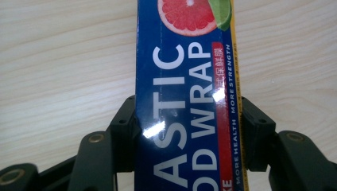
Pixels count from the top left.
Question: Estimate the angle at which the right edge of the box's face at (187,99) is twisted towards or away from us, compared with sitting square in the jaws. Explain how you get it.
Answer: Normal (right, down, forward): (-0.05, -0.19, -0.98)
Line between the fingertips: (1.00, 0.00, 0.00)
Result: 3 degrees towards us

